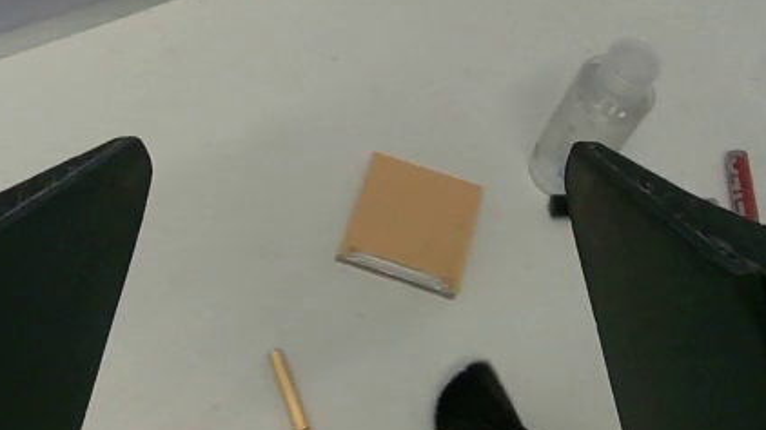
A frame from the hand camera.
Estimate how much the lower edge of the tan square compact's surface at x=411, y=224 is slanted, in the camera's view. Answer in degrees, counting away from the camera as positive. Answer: -24
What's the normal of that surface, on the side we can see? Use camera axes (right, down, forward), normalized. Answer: x=0.14, y=-0.41, z=-0.90
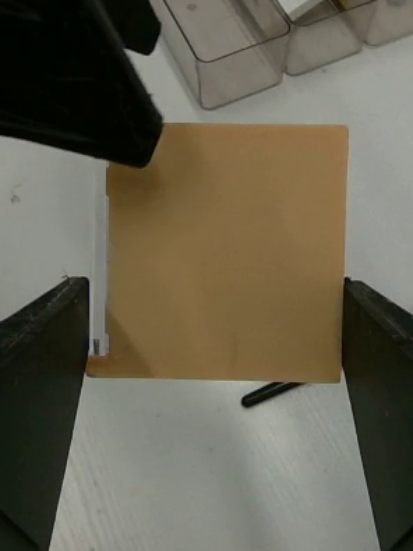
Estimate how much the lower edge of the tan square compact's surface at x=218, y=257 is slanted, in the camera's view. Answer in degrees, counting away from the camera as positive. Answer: 9
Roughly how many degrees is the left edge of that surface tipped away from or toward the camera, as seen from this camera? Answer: away by 4 degrees
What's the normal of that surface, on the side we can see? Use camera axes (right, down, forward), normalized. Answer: x=-0.09, y=0.18, z=-0.98
